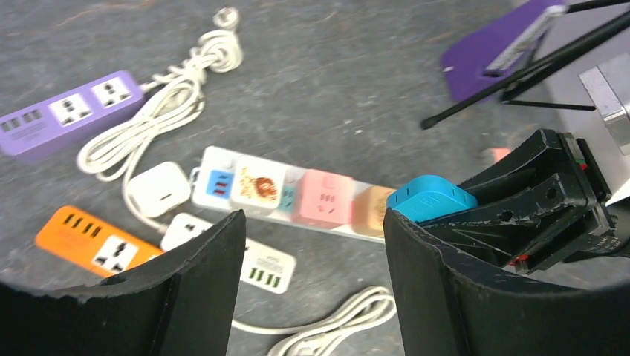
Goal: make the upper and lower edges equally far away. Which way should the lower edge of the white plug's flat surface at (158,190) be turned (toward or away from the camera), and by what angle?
turn it away from the camera by 14°
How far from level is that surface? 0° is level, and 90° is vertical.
2°
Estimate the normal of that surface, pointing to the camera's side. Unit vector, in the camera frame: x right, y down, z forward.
x=0.28, y=-0.27, z=-0.92
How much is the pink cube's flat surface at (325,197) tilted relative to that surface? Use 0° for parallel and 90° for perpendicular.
2°
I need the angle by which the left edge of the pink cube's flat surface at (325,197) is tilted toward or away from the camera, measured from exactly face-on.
toward the camera by 17°
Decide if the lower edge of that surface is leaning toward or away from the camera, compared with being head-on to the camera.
toward the camera
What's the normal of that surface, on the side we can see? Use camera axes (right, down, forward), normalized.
x=0.25, y=-0.27, z=-0.93
